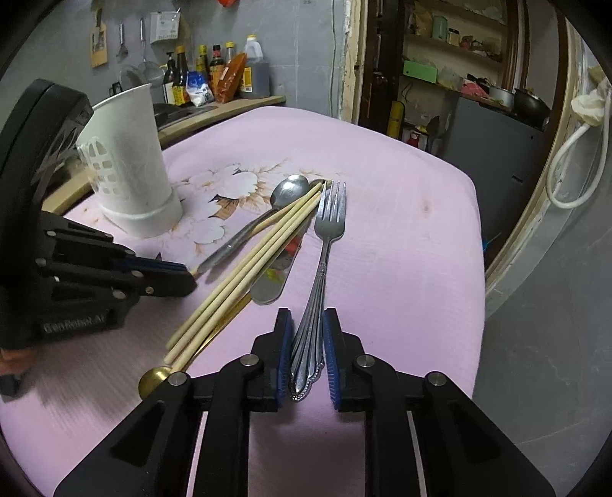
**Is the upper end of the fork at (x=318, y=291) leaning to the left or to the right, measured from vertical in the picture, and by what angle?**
To the right by 11°

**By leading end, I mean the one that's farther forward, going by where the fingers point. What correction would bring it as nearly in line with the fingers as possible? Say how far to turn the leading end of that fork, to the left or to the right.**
Turn it to the left by 13°

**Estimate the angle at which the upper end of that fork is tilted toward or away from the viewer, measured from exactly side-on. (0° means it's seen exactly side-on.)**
Away from the viewer by 47°

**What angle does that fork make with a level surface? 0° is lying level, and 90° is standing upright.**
2°

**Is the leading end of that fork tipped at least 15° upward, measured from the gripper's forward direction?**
Yes

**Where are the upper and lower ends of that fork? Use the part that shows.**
(x=337, y=181) and (x=296, y=400)

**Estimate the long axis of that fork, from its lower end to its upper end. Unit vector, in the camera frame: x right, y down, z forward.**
x=0.18, y=-0.68, z=0.71

